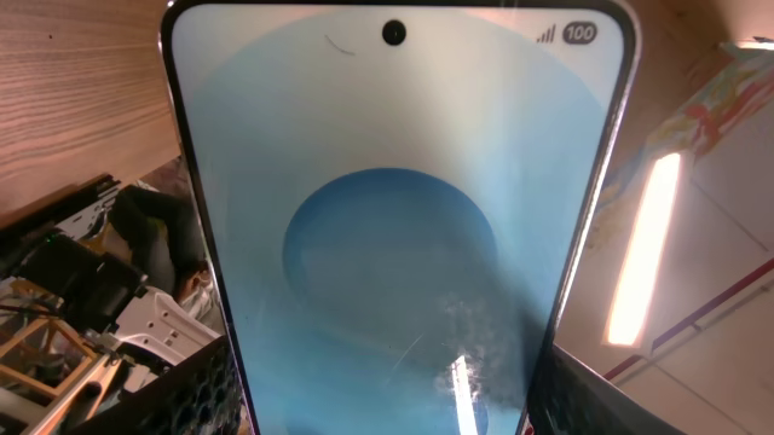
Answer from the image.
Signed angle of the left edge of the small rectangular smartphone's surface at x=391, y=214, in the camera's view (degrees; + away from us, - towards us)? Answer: 2
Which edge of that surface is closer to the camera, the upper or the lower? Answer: The upper edge.
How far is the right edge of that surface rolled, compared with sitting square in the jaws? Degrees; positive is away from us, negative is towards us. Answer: -2
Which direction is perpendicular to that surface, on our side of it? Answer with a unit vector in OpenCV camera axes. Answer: (-0.04, 0.42, -0.91)
